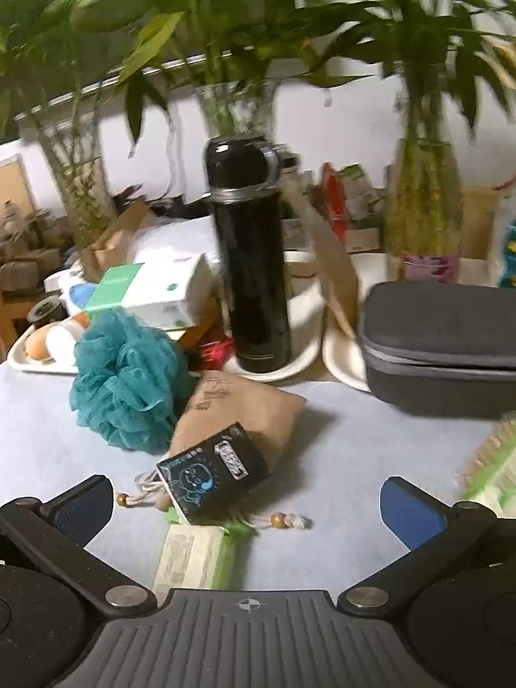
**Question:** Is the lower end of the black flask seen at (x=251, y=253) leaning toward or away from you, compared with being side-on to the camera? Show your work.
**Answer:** Ends: lower (x=263, y=372); upper (x=239, y=135)
Axis, upper to lower (right, down, forward): x=0.08, y=0.79, z=0.60
Result: Away from me

